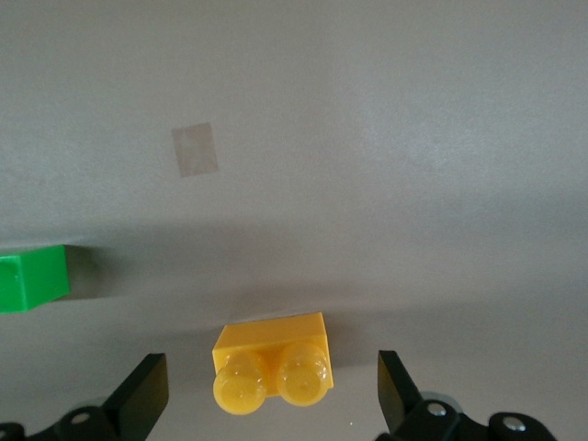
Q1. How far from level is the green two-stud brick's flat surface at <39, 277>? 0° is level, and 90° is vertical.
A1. 90 degrees

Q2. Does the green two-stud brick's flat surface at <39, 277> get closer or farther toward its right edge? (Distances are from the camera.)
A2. farther

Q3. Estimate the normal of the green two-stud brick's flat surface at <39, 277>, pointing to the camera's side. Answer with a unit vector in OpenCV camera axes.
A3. x=1.00, y=-0.08, z=0.01

